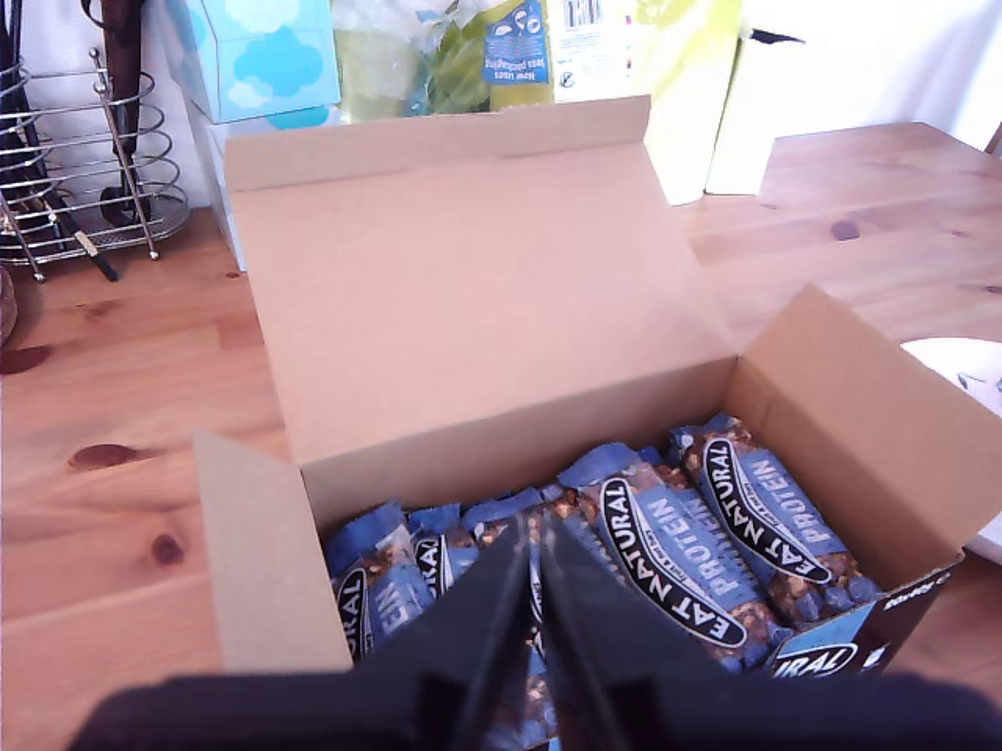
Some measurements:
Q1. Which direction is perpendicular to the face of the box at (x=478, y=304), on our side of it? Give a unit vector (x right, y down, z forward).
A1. [0.22, -0.37, -0.90]

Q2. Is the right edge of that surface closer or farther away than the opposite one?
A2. Farther away.

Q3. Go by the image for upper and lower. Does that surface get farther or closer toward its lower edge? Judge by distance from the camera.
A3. Closer.

